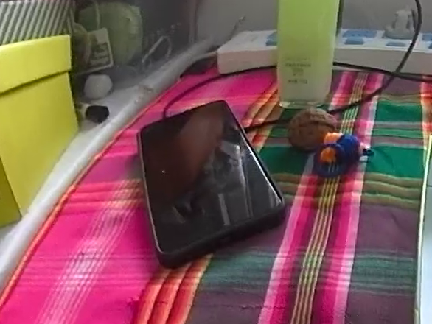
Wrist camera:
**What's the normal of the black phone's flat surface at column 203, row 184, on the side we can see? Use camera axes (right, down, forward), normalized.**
x=-0.19, y=-0.84, z=-0.52

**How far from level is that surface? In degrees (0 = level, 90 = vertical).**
3 deg

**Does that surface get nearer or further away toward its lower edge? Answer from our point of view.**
Nearer

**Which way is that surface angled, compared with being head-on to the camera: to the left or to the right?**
Left

